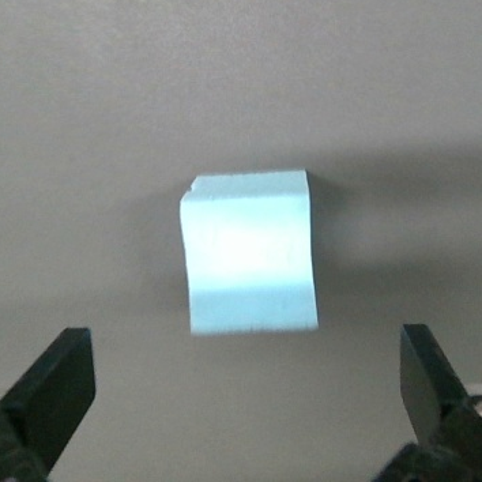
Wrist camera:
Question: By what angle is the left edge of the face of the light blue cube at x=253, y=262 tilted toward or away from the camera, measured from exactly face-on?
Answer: 5° away

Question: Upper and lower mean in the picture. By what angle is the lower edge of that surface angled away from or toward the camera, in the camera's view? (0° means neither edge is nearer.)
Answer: 19° away

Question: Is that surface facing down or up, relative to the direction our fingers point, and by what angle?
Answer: 3° down

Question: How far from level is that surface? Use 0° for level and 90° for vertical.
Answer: 2°

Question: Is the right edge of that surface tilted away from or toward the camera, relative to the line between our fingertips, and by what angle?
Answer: 2° toward

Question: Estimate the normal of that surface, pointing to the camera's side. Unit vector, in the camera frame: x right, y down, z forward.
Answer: (-0.11, 0.28, -0.95)

